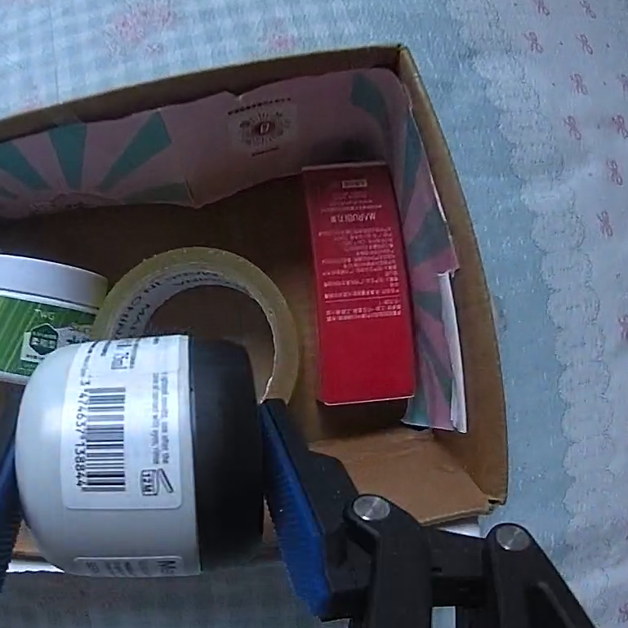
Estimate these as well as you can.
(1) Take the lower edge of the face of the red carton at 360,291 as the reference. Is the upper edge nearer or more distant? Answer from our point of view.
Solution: More distant.
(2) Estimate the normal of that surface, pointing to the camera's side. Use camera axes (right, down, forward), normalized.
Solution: [0.07, -0.10, -0.99]
